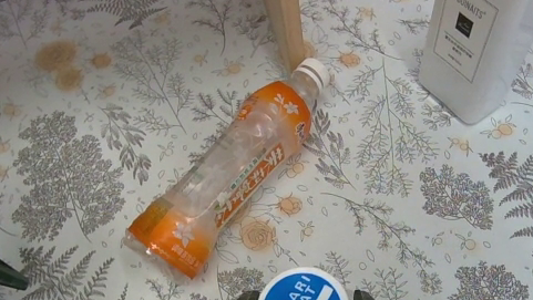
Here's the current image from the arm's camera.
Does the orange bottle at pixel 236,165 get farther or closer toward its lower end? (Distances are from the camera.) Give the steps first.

Ends: lower 150,263; upper 323,66
Axis, upper to lower (right, down, forward): [-0.61, 0.69, -0.39]
Result: Closer.

